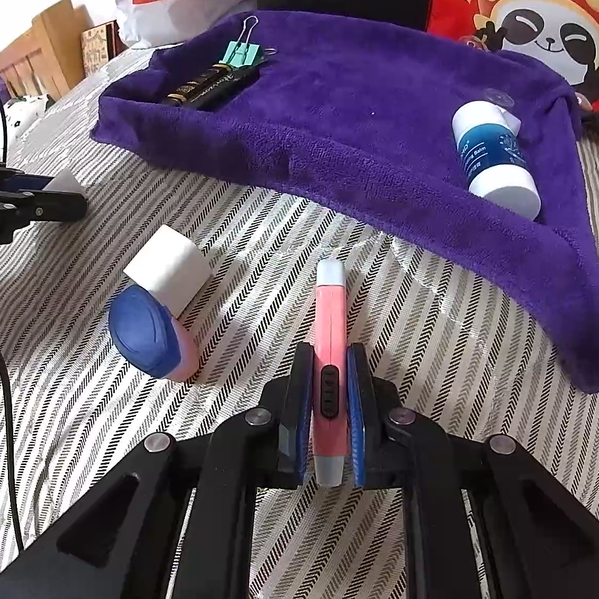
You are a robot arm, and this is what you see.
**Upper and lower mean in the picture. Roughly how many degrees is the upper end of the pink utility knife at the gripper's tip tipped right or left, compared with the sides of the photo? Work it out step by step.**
Ends: upper <330, 259>; lower <329, 487>
Result: 0°

